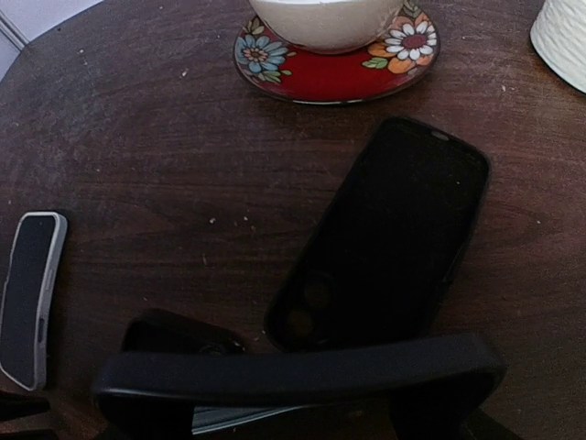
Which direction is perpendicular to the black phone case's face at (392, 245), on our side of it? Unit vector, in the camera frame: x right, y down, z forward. x=-0.20, y=-0.34, z=-0.92
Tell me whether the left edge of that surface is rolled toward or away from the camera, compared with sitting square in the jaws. Away
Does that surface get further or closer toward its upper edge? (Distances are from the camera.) Further
